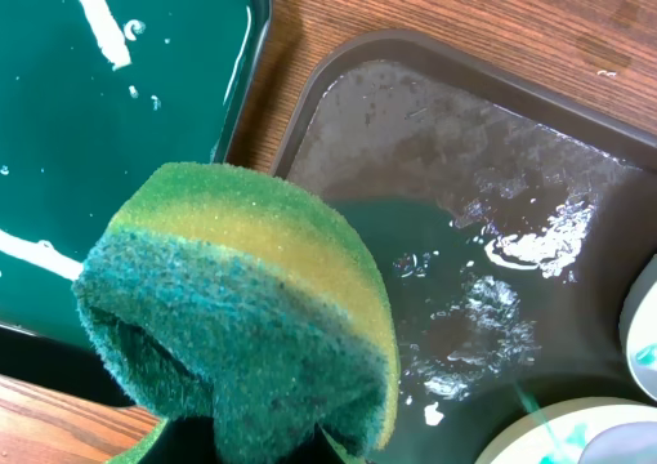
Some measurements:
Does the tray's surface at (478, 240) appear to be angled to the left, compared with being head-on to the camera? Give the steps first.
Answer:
Normal (right, down, forward): x=0.14, y=0.36, z=-0.92
Result: No
